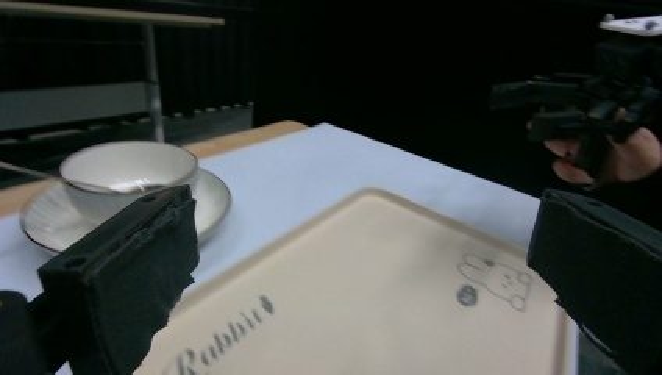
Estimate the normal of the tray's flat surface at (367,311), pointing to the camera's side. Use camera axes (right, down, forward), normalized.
x=0.15, y=-0.87, z=-0.47
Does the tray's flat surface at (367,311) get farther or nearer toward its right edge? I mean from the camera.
Farther.
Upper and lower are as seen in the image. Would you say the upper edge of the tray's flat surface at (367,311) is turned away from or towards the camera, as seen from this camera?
Away.
